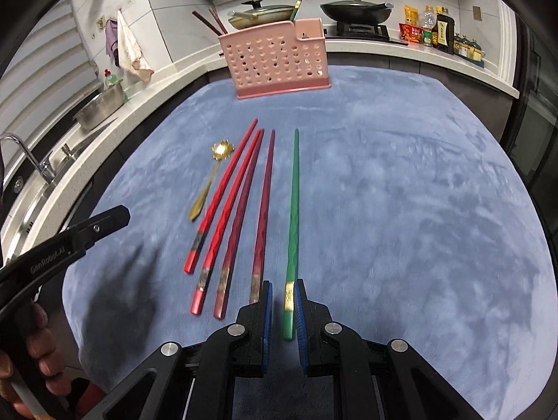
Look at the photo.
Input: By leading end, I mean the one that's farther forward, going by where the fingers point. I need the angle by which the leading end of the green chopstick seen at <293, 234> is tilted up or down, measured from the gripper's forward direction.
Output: Up by 42°.
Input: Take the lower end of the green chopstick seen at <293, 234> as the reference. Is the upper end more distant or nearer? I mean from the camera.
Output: More distant.
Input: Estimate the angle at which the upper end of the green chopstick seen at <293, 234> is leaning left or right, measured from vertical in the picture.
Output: Right by 3°.
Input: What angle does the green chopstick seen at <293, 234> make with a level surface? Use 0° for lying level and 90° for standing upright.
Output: 1°.
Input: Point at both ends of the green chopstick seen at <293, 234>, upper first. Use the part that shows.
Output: <297, 128> and <287, 339>
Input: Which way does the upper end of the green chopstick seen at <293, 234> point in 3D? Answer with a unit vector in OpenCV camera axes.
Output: [0.08, -0.77, 0.63]
